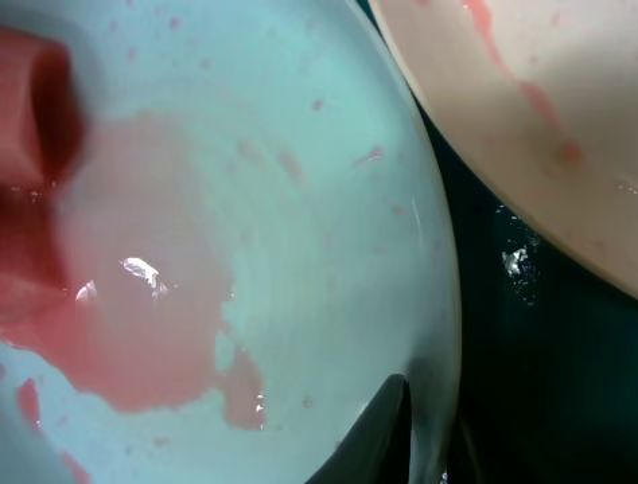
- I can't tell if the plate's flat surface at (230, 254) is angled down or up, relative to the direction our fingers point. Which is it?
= Up.
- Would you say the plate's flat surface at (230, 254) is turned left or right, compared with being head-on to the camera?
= Left.
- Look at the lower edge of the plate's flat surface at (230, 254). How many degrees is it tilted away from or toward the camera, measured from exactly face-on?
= Away from the camera by 5 degrees.
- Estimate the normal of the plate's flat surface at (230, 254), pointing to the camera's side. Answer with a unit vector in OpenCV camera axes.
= x=-0.53, y=0.04, z=-0.85
